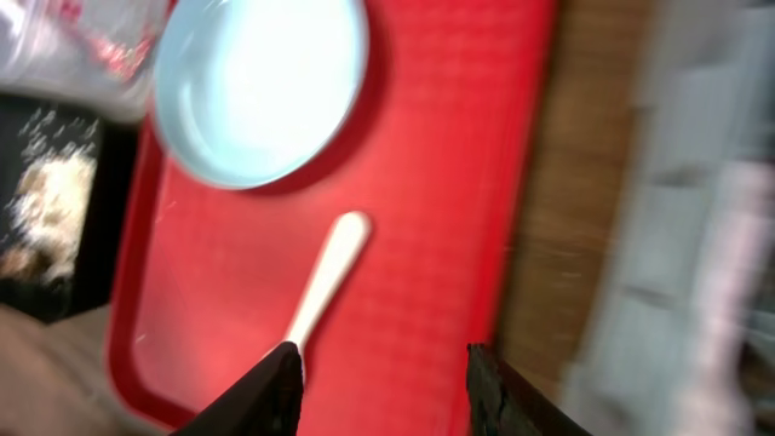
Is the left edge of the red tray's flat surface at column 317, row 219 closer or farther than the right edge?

farther

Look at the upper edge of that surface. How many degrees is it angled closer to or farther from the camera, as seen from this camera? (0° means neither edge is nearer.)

farther by 3°

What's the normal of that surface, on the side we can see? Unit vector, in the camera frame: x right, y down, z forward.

(-0.31, -0.05, -0.95)

